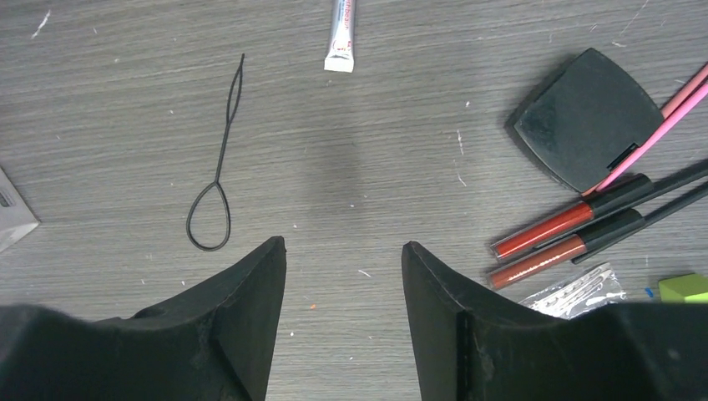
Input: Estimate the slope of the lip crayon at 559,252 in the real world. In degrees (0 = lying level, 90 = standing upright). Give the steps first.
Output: Ends: right 640,214; left 489,284
Axis, left to right (right, down, forward): x=0.86, y=-0.47, z=-0.19
Up: x=-0.10, y=0.16, z=-0.98
Result: 2 degrees.
